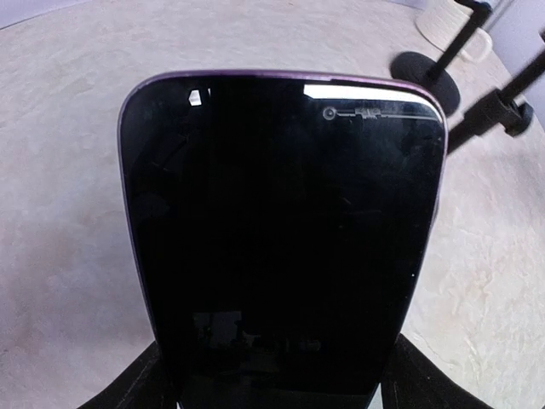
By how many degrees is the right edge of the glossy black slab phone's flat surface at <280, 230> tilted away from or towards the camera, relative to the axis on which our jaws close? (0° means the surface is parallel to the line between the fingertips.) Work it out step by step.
Normal (right, down, forward): [0.04, 0.31, -0.95]
Line between the fingertips: [1.00, -0.02, -0.01]
Result: 2 deg away from the camera
